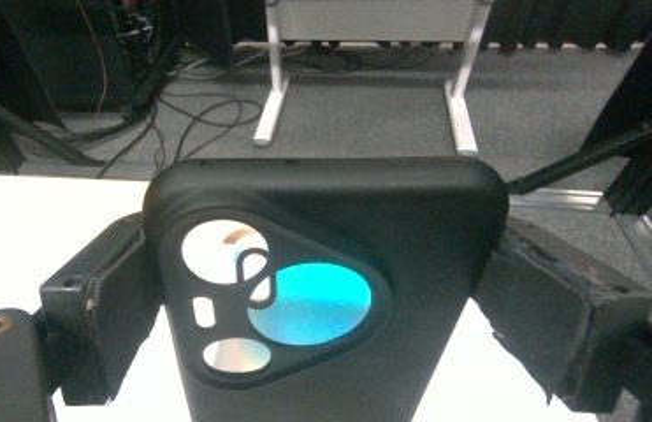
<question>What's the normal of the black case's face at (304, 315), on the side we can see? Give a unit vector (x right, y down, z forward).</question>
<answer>[0.13, 0.46, -0.88]</answer>
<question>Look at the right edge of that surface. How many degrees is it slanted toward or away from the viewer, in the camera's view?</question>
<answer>6° away from the viewer.</answer>
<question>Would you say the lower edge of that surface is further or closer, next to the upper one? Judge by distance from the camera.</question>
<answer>Further.</answer>
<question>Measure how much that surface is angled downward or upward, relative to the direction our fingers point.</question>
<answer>9° downward.</answer>
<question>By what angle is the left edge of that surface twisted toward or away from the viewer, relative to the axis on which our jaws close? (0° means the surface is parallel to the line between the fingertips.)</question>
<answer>1° toward the viewer.</answer>
